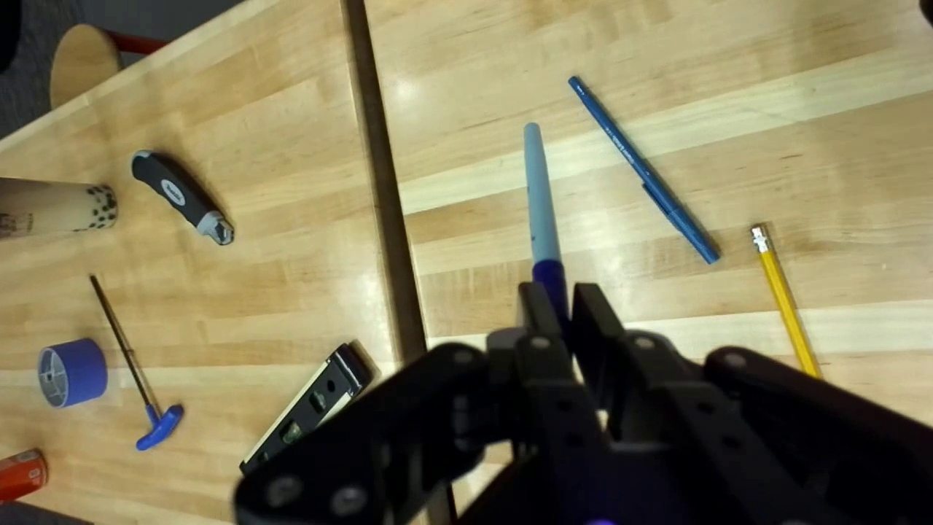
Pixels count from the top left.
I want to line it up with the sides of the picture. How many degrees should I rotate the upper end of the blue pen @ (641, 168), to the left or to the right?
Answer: Turn it 38° to the right.
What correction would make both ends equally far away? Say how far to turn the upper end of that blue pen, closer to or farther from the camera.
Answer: Turn it 12° closer to the camera.
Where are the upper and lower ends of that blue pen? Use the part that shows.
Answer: (571, 77) and (714, 262)
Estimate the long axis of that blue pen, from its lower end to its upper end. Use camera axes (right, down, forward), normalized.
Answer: [-0.52, -0.82, 0.24]
